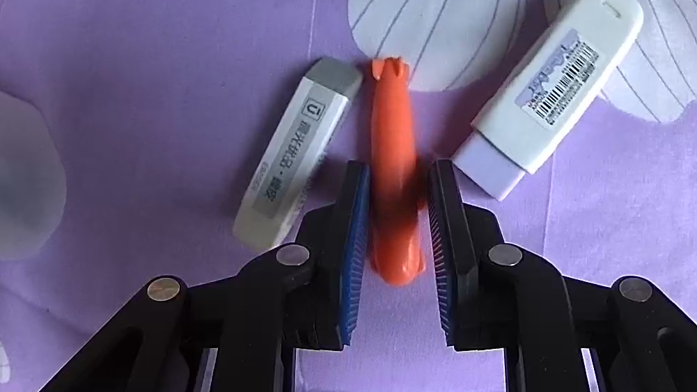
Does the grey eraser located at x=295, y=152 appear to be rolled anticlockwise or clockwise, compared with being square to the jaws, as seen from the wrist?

clockwise

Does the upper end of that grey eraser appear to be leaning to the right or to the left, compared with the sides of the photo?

to the right

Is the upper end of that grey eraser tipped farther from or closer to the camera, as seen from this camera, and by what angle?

closer to the camera by 3°

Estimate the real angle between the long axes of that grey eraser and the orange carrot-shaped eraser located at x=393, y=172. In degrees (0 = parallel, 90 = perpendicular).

27°

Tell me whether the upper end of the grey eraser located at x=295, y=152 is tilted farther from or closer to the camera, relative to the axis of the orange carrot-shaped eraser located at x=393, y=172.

closer to the camera

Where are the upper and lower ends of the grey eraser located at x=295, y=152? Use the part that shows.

x=341, y=56 and x=251, y=249

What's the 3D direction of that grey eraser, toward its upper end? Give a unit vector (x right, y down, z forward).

(0.42, -0.90, -0.09)

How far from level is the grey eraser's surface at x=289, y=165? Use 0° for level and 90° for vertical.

2°

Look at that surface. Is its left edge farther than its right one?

yes

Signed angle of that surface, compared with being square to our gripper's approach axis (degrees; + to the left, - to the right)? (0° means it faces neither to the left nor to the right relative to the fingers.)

2

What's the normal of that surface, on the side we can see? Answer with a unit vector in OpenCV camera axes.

(-0.15, 0.04, -0.99)

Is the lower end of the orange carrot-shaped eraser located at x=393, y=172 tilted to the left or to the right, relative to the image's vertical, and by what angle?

to the right by 3°

